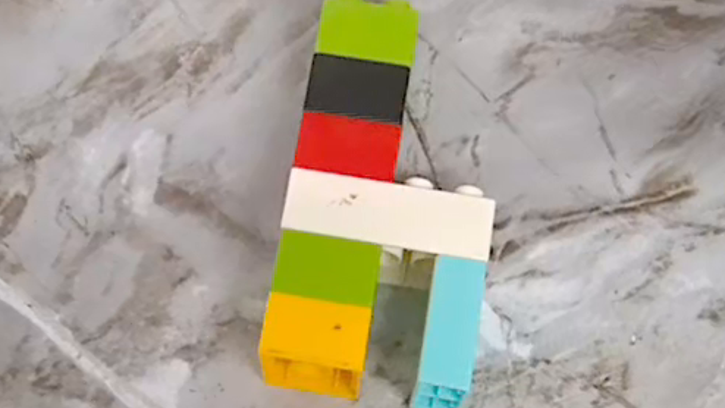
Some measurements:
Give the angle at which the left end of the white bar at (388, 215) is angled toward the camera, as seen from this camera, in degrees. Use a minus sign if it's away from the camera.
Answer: 2
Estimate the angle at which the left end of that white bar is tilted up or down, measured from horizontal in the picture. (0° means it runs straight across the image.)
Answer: 9° up
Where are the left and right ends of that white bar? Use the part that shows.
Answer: (284, 198) and (493, 232)
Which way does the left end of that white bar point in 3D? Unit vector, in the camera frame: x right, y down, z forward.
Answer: x=-0.99, y=-0.16, z=-0.01
